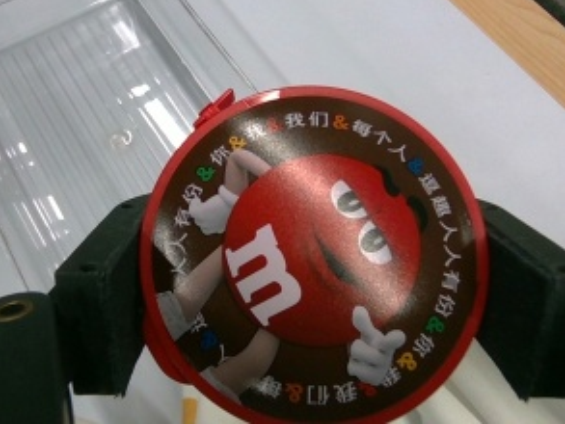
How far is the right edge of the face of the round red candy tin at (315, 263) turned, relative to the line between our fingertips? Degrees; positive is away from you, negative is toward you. -1
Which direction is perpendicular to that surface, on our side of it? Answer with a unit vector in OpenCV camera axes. [0.03, -0.03, -1.00]
